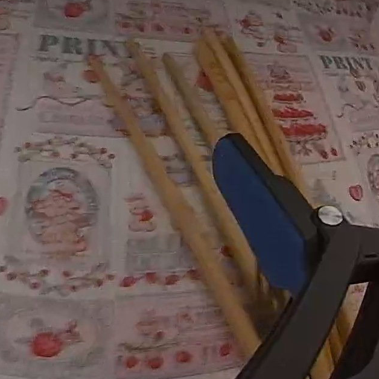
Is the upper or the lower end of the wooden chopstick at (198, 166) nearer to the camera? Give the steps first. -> Ends: upper (129, 40); lower (259, 293)
Axis, lower to upper (right, down, forward): (-0.44, -0.87, 0.20)
Result: lower
